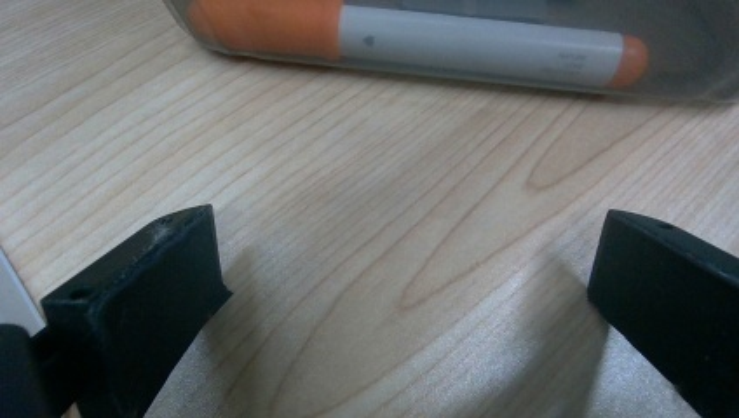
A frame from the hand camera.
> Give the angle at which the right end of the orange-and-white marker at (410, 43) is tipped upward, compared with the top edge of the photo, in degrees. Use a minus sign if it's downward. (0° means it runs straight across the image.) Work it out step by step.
Ends: right (649, 62); left (188, 27)
Result: -4
